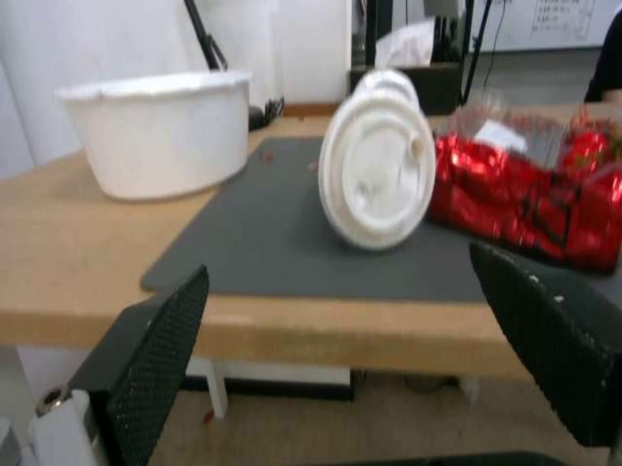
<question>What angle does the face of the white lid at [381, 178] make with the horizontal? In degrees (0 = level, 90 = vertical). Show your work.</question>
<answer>Normal (right, down, forward): x=0.15, y=0.19, z=-0.97
Up: x=-0.06, y=-0.91, z=-0.41
Result: 77 deg</answer>
